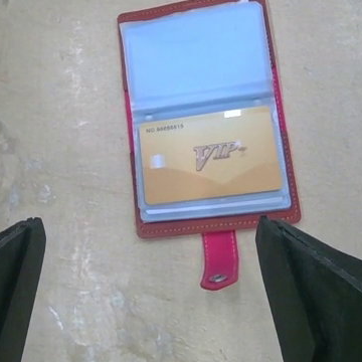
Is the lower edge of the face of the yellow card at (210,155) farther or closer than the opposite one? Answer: Closer.
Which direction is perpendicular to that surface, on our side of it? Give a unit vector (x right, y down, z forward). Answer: (-0.13, -0.13, -0.98)
